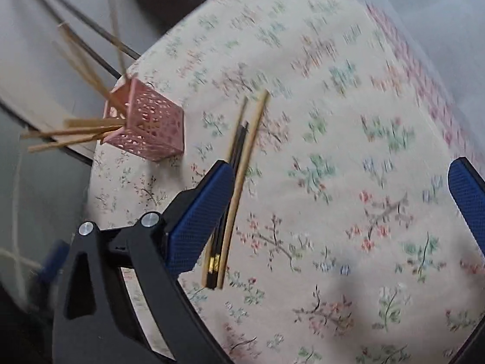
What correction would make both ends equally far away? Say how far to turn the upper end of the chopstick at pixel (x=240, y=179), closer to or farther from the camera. Turn it 4 degrees closer to the camera
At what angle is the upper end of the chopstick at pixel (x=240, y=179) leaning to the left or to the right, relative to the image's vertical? 14 degrees to the right
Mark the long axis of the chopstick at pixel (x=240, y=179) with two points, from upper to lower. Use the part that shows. (x=266, y=89) and (x=221, y=270)
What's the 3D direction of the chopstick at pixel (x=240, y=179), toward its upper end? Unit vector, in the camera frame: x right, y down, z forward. [0.26, -0.96, 0.06]
